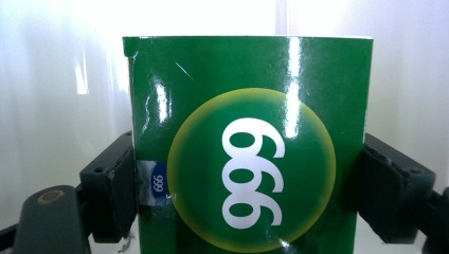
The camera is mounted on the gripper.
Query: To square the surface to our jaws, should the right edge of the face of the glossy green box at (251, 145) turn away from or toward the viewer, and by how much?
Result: 0 deg.
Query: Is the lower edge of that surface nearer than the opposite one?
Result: No.
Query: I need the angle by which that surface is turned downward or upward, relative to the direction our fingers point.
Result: Up by 9 deg.
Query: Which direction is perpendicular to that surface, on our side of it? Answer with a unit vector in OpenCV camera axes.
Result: [0.01, 0.15, -0.99]
